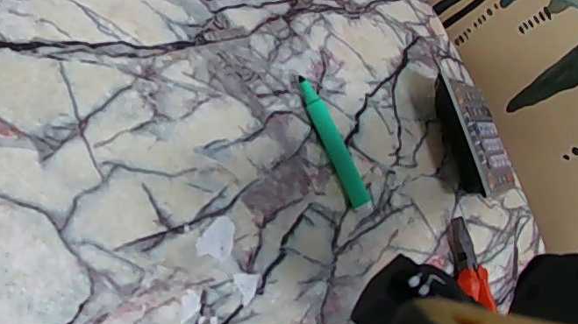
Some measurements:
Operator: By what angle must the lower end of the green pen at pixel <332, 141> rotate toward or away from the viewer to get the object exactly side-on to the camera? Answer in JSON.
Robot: {"turn": "away", "degrees": 4}
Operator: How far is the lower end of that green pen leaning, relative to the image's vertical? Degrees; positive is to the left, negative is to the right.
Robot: -27
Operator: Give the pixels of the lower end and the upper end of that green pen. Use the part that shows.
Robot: <363, 206> and <299, 76>
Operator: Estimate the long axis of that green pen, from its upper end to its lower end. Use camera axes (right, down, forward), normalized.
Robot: (0.44, 0.89, -0.08)
